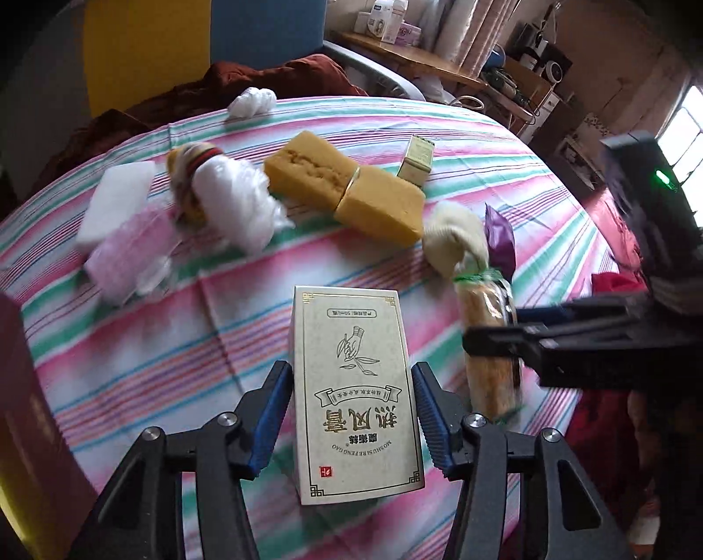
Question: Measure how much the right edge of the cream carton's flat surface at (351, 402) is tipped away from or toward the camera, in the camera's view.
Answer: 15° away

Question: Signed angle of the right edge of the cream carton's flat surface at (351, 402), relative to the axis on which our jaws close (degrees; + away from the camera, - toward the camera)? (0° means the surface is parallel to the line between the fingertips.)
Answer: 14

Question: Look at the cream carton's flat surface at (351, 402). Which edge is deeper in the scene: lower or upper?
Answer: Upper

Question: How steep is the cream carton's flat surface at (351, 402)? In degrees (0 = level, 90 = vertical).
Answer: 4°

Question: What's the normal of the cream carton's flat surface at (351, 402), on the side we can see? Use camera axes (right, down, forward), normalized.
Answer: [0.26, -0.55, -0.79]

